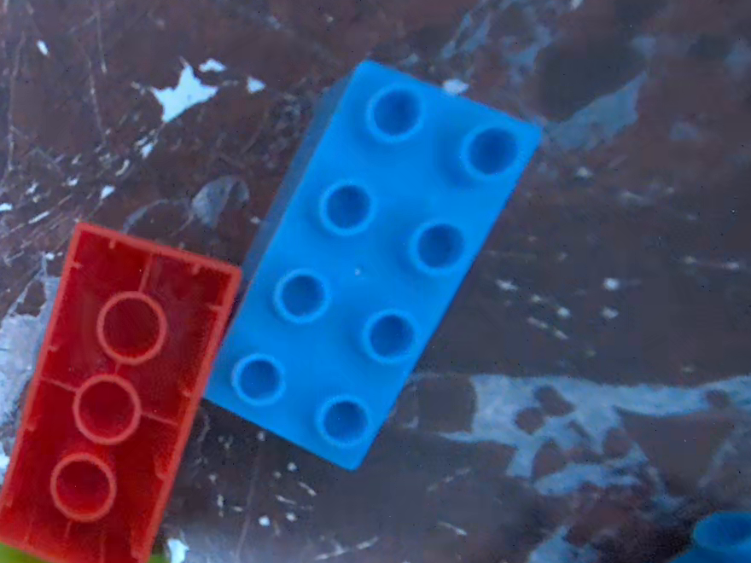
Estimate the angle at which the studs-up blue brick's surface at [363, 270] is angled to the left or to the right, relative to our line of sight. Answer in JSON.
{"direction": "right", "degrees": 20}
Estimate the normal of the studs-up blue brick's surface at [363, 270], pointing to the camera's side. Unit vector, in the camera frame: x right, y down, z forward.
x=0.36, y=0.02, z=-0.93
